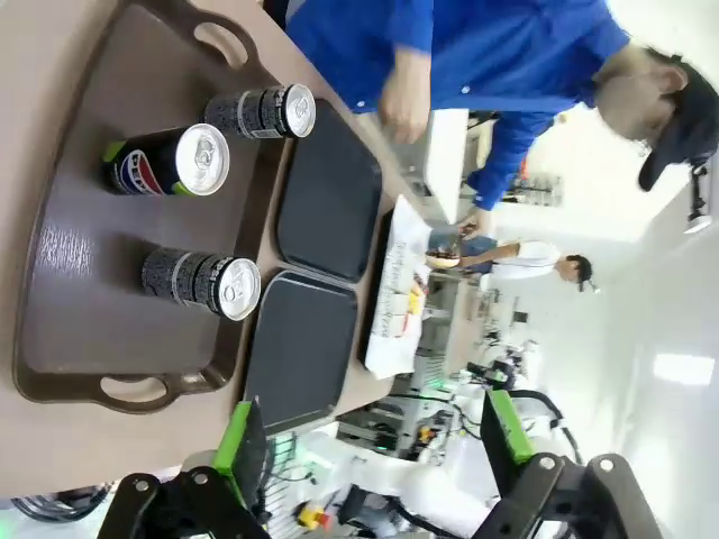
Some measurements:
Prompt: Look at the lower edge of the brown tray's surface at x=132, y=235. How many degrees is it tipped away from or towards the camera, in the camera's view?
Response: away by 5 degrees

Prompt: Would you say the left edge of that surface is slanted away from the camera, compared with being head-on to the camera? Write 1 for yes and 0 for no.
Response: 0

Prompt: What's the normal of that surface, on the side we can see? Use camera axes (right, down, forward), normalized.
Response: (0.91, 0.12, -0.40)

